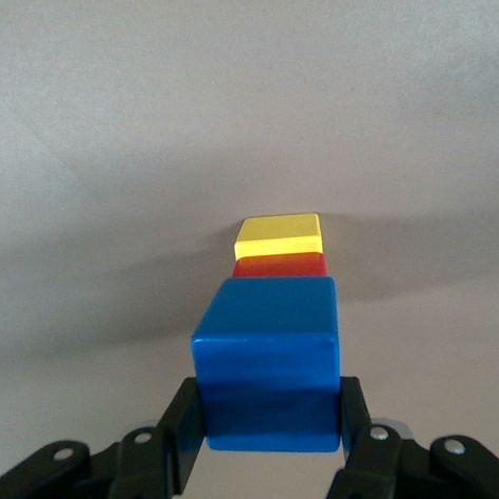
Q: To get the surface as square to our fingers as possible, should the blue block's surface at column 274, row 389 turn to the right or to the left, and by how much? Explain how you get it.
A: Normal (right, down, forward): x=-0.18, y=0.27, z=-0.95
Fingers: x=0.11, y=-0.12, z=0.99
Result: turn it right by 5°
